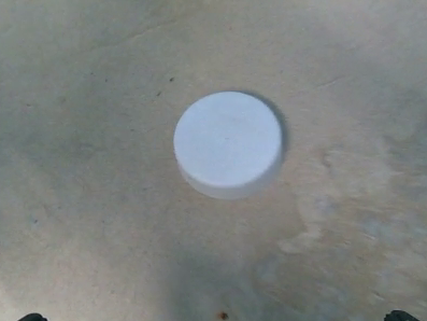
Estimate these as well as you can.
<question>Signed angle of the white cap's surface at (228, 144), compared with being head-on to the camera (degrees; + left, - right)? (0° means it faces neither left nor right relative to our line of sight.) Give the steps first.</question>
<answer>Normal (right, down, forward): x=-0.11, y=-0.42, z=-0.90
Result: 5</answer>
